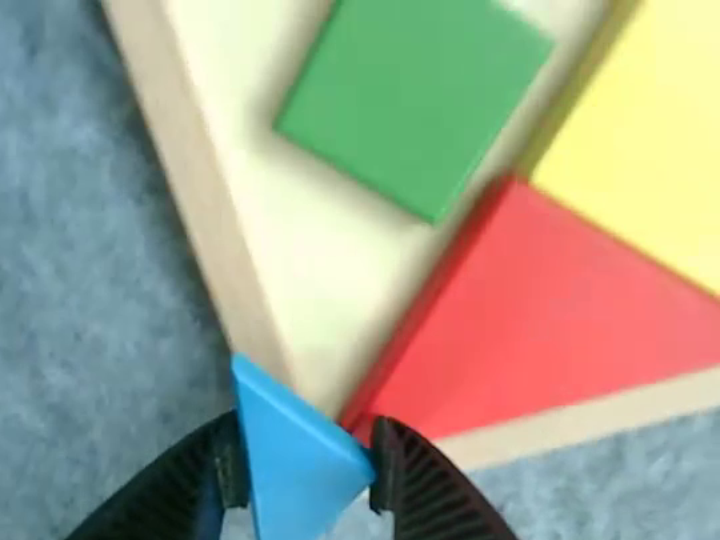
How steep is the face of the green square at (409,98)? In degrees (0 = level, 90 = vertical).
2 deg
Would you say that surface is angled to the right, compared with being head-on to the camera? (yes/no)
Yes
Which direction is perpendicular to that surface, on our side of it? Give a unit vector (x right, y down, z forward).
(0.09, 0.31, -0.95)
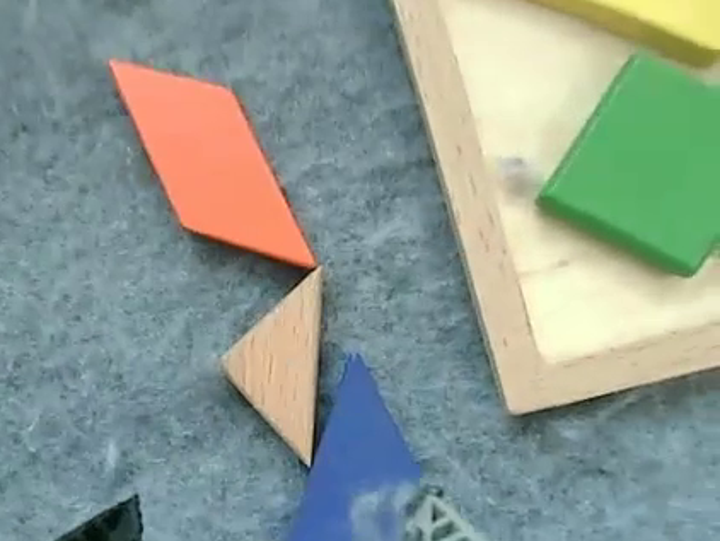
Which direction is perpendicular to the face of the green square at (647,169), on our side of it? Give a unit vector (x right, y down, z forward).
(-0.02, -0.14, -0.99)
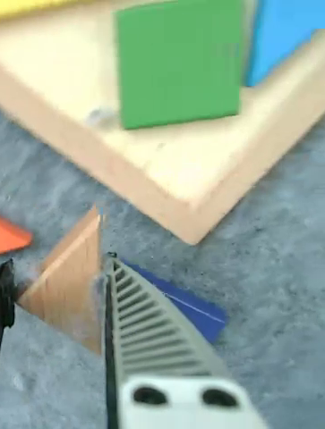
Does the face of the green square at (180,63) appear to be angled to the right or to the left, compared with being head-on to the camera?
Right
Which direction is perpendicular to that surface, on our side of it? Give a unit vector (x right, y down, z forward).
(0.16, 0.33, -0.93)
